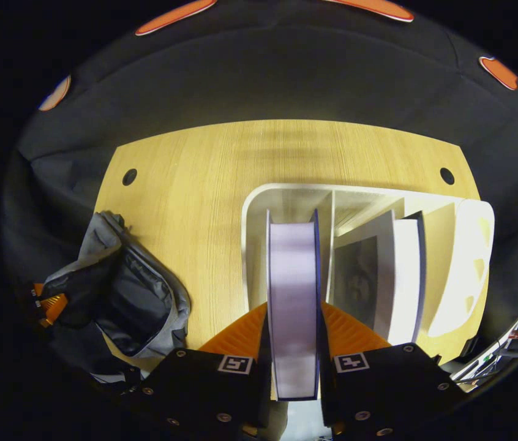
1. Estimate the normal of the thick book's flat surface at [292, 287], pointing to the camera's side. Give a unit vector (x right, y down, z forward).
x=-0.11, y=-0.29, z=-0.95
